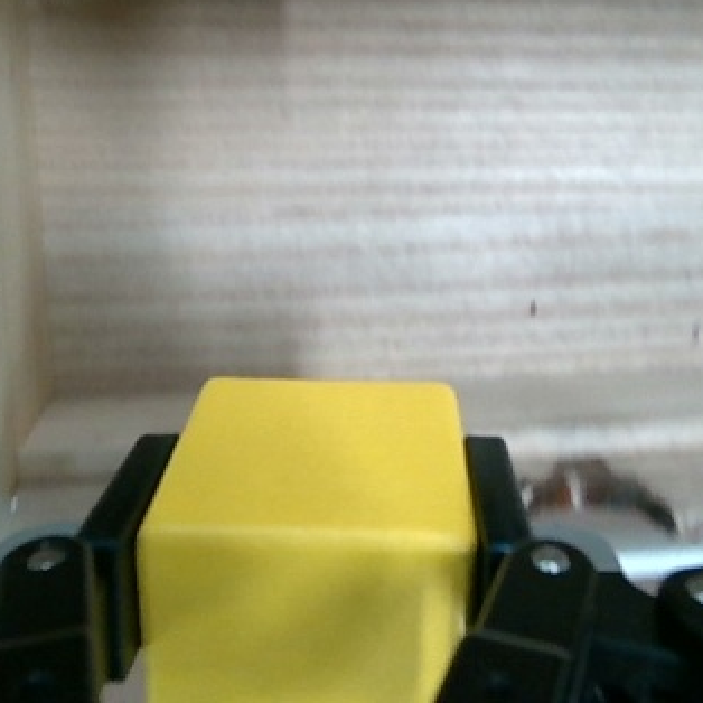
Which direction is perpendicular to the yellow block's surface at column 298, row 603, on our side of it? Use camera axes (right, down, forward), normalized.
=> [-0.05, 0.38, -0.92]
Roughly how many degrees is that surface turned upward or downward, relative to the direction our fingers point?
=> downward by 4 degrees
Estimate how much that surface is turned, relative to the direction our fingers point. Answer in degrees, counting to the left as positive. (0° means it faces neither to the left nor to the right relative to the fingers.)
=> 1
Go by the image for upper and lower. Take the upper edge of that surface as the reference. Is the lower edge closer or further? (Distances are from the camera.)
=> further
